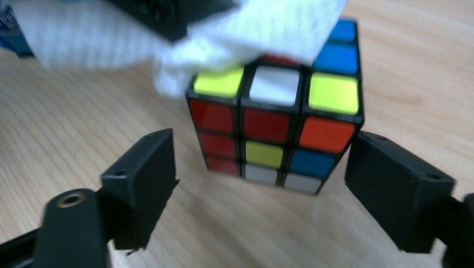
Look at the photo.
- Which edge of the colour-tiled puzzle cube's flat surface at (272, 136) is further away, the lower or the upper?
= Lower.
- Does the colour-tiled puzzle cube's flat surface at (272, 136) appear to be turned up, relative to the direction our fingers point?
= No.
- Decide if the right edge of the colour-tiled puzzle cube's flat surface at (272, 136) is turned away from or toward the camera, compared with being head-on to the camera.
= Toward.
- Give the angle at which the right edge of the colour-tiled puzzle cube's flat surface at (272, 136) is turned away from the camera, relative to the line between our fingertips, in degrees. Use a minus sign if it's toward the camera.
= -14
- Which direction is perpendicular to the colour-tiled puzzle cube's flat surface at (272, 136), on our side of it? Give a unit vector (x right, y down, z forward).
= (-0.25, 0.78, -0.57)
